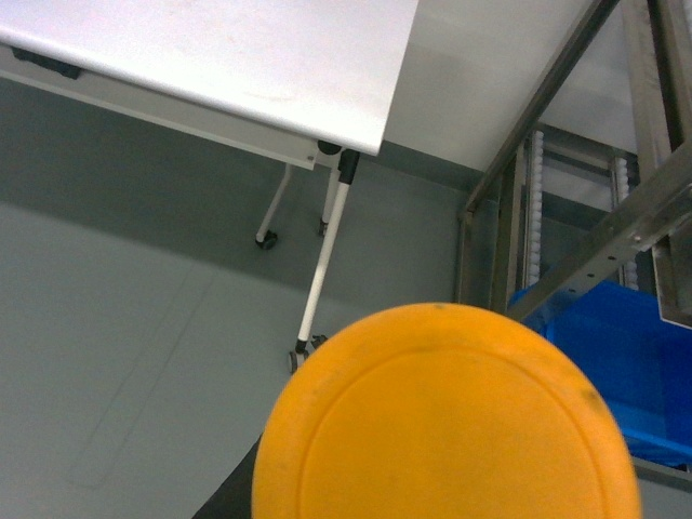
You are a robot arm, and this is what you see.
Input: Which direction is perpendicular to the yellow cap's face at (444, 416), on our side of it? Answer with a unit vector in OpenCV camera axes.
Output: (-0.05, -0.42, -0.91)
